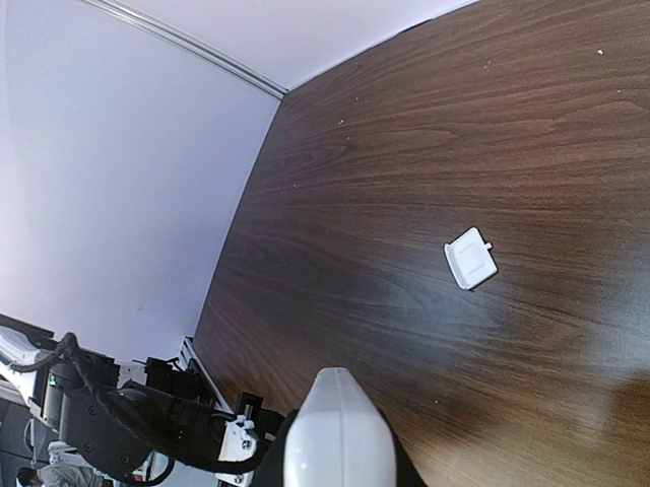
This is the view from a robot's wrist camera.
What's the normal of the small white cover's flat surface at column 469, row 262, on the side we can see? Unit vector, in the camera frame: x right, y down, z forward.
x=-0.77, y=-0.32, z=-0.55
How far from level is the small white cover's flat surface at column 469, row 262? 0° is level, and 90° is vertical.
1°
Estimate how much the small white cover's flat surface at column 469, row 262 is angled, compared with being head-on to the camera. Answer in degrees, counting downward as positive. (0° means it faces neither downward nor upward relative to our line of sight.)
-18
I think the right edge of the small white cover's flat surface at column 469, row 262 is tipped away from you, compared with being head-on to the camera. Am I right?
No
